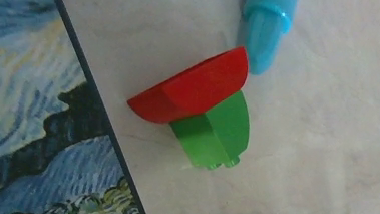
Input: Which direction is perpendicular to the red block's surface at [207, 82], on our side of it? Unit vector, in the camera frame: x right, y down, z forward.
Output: (0.57, -0.21, -0.79)
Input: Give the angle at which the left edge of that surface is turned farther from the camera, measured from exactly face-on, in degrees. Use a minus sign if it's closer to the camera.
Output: -39
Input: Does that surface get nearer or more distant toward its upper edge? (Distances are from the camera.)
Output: More distant.
